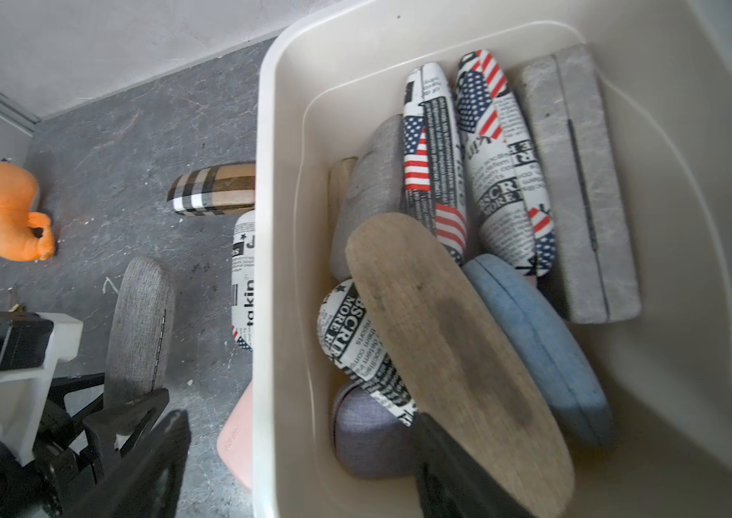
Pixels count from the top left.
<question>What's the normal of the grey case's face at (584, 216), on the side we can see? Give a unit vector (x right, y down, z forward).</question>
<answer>[-0.19, 0.04, -0.98]</answer>
